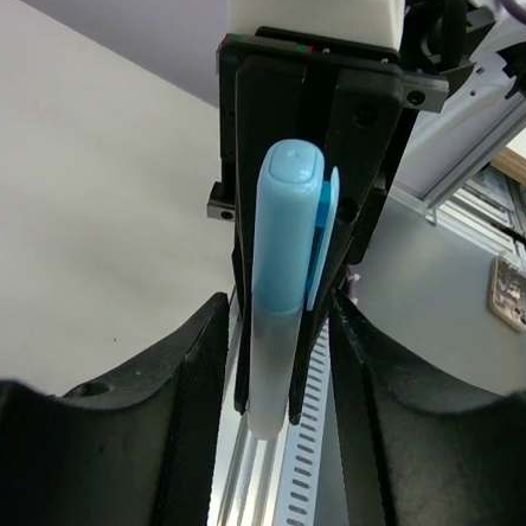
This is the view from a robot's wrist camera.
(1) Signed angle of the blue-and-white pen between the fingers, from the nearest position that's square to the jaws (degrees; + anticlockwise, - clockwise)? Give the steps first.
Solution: Ends: upper (303, 140); lower (261, 439)
Axis, lower to upper (right, down, forward): x=0.07, y=-0.71, z=-0.70
Fingers: x=0.02, y=-0.80, z=0.60
Result: -6
